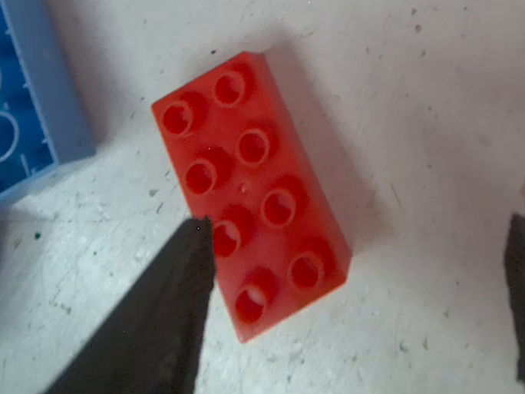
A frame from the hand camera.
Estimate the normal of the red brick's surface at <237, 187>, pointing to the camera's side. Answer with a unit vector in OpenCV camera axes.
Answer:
(-0.26, 0.14, -0.96)
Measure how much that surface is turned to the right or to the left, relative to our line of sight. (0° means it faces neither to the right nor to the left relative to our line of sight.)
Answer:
18° to the left
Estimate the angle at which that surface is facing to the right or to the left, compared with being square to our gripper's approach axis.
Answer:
9° to the left
